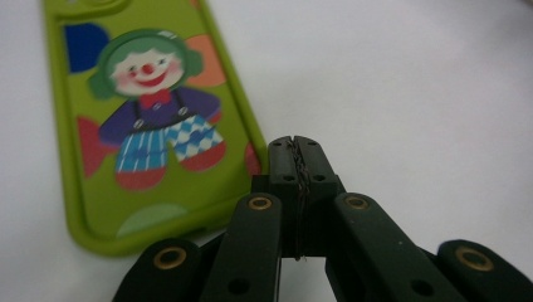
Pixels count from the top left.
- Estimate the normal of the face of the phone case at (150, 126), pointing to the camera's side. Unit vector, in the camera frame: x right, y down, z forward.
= (0.10, -0.36, -0.93)
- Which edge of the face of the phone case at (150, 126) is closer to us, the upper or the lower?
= The lower edge
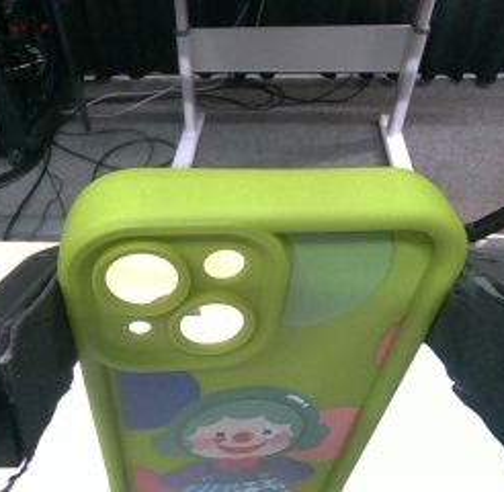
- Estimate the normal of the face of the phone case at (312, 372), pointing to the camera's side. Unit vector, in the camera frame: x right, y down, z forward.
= (0.14, 0.58, -0.80)
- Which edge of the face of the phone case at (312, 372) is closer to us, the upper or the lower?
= The upper edge
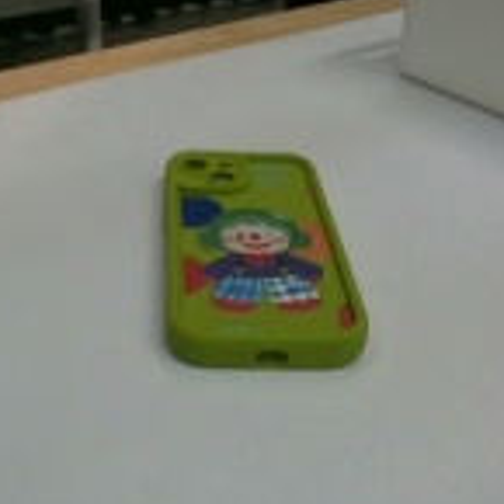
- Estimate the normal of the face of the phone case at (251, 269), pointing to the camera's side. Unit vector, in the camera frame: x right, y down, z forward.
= (0.08, -0.83, -0.55)
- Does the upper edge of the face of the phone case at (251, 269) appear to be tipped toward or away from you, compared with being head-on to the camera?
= Away from me
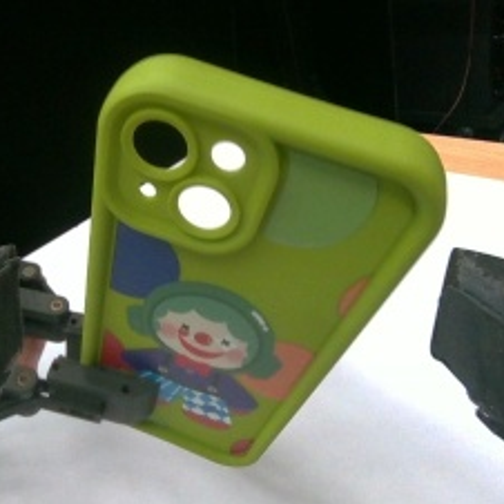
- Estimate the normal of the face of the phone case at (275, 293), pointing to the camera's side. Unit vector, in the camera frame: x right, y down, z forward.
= (-0.20, 0.67, -0.71)
